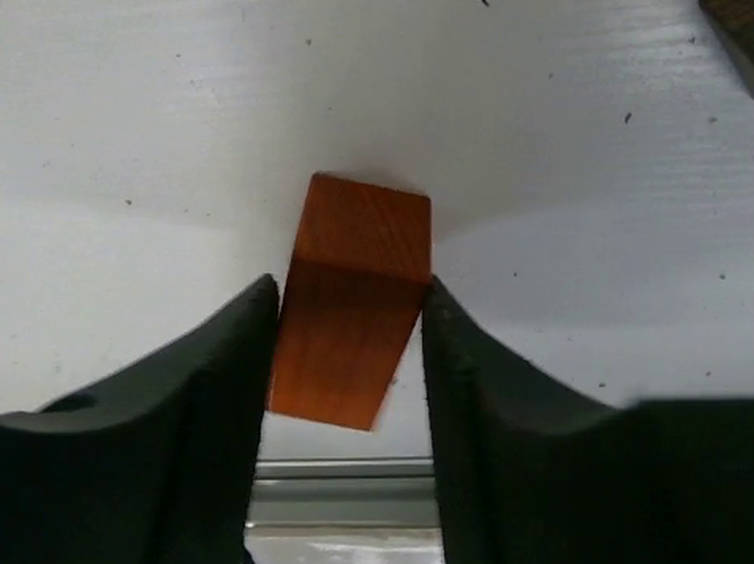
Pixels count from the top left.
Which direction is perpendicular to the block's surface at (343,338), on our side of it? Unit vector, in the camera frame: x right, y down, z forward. [-0.04, 0.66, -0.75]
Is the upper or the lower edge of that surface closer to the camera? the upper edge
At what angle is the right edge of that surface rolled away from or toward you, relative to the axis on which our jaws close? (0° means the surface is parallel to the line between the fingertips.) toward me by 2 deg
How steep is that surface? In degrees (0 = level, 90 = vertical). 4 deg
